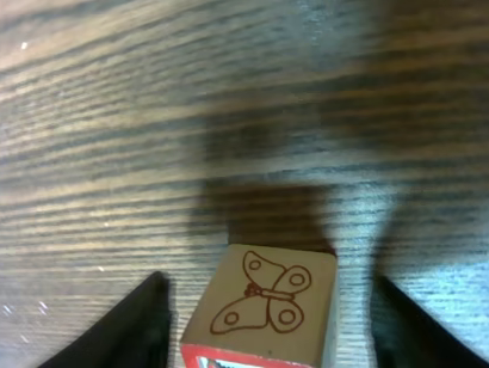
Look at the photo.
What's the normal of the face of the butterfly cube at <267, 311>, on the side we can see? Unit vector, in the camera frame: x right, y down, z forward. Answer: (-0.11, -0.83, -0.55)
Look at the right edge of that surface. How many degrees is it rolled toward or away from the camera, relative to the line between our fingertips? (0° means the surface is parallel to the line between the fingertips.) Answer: 4° toward
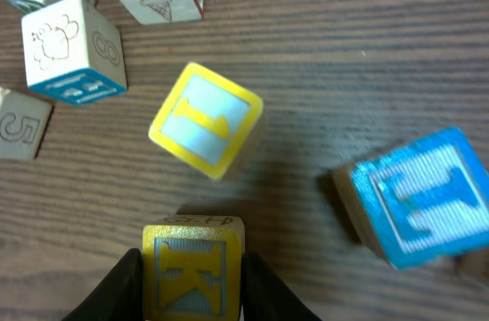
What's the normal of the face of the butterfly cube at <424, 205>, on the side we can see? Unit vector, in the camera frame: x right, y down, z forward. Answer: (-0.15, -0.05, -0.99)
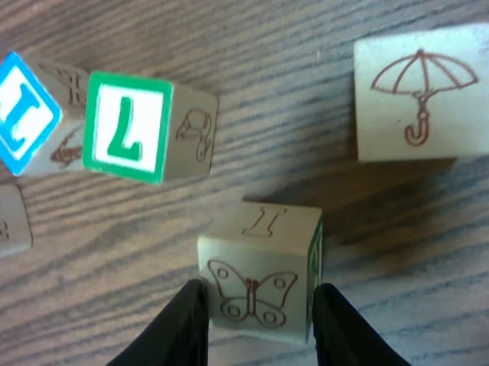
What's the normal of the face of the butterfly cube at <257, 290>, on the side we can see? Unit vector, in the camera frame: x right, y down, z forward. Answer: (-0.29, 0.17, -0.94)
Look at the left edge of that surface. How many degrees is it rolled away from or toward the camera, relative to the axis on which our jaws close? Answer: 12° away
